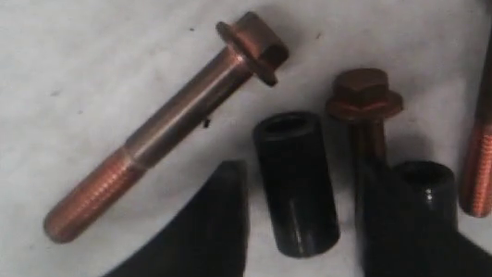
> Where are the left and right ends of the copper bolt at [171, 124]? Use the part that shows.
[50, 238] and [271, 30]
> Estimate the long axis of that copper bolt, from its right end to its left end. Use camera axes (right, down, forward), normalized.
(-0.71, 0.65, 0.29)
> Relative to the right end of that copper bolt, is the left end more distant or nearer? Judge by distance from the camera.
more distant
